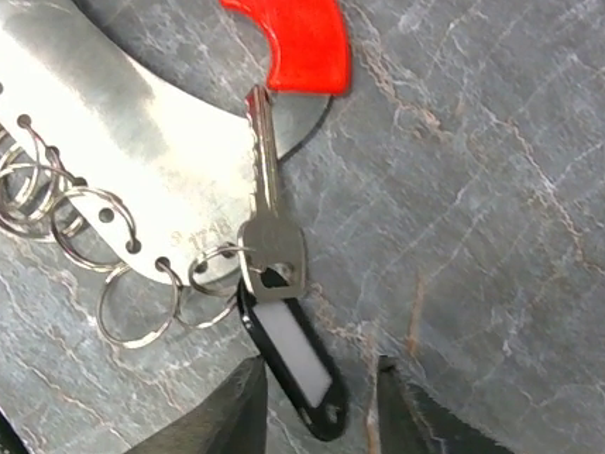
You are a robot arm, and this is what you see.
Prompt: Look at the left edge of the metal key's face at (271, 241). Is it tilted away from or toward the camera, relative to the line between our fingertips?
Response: Toward.

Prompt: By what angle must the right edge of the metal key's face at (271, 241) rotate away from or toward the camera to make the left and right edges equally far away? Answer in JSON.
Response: {"turn": "toward", "degrees": 29}

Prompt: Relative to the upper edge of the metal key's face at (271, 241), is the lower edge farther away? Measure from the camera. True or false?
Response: False.

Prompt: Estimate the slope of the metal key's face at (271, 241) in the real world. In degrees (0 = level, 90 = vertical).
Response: 37°.

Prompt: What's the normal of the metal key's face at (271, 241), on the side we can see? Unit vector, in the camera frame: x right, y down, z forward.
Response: [0.52, -0.18, -0.84]

